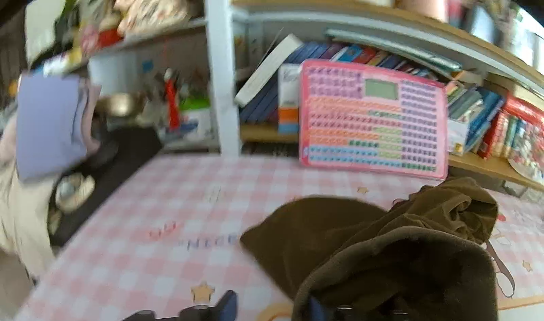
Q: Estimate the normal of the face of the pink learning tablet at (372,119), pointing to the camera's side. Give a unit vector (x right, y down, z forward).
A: [-0.07, -0.03, -1.00]
